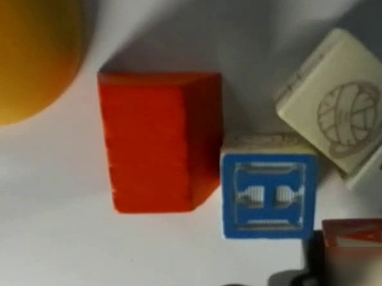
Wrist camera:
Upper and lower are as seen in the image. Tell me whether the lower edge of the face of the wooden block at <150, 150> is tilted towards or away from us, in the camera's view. away
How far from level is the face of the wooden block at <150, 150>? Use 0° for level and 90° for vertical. 1°
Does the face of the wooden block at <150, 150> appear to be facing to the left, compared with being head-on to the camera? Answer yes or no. yes
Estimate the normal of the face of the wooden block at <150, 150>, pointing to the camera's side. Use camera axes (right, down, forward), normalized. (-0.09, 0.27, -0.96)
